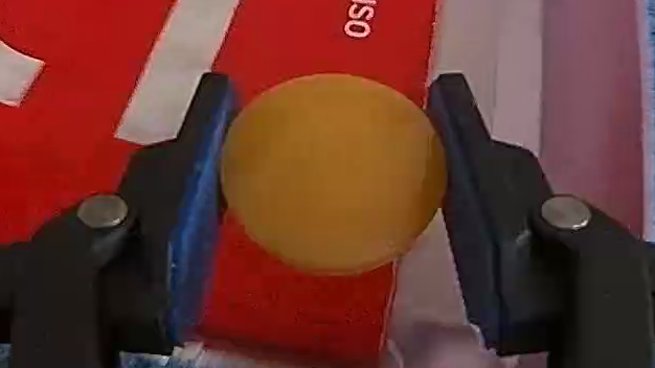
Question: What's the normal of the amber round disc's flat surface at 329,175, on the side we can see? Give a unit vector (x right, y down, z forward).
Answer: [-0.02, -0.29, -0.96]

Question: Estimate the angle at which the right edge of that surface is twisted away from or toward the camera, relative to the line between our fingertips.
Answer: 1 deg toward

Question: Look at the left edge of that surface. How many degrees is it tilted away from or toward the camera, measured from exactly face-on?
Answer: 1 deg away

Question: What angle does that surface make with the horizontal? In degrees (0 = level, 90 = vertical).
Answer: 5 deg

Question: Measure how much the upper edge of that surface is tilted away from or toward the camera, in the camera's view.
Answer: 18 deg away

